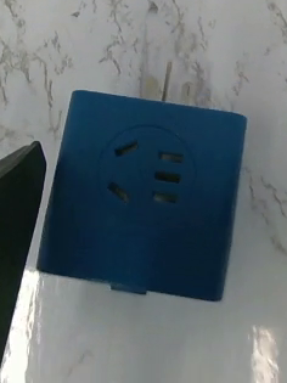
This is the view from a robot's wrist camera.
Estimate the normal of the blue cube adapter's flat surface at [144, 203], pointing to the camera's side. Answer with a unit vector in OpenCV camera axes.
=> (-0.07, -0.06, -1.00)
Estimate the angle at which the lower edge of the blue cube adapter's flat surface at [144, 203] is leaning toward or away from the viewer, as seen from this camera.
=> Toward by 2 degrees.
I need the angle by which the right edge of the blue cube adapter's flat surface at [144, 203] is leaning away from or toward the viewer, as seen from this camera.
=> Toward by 4 degrees.
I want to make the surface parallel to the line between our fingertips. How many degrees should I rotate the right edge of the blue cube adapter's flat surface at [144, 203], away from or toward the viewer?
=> 0 degrees.
